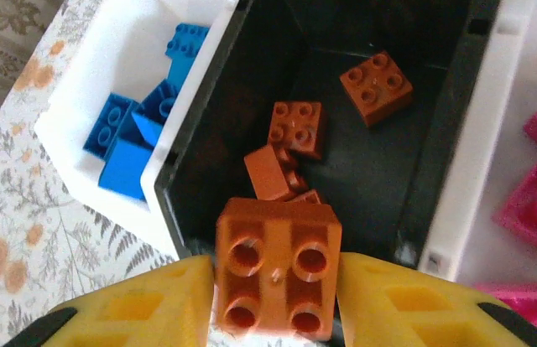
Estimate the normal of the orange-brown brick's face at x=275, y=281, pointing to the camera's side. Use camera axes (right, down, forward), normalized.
x=-0.10, y=0.18, z=-0.98

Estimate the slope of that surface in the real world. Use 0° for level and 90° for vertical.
30°

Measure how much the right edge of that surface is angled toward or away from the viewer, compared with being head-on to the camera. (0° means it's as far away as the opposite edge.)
5° toward the viewer

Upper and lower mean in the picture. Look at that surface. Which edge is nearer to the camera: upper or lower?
the upper edge

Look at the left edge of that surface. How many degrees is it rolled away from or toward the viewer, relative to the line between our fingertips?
6° away from the viewer

